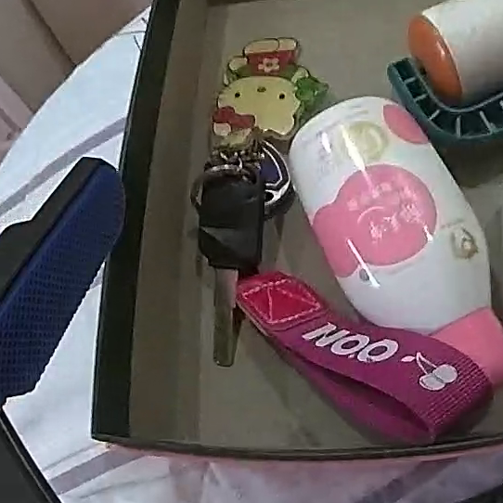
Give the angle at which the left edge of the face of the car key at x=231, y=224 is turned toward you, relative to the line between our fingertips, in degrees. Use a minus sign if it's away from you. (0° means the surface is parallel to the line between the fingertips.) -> -5
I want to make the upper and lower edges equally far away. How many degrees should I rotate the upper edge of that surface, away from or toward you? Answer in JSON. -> {"turn": "toward", "degrees": 6}
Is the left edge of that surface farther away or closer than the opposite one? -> farther away
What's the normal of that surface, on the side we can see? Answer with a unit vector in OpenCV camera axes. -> x=-0.24, y=-0.05, z=-0.97
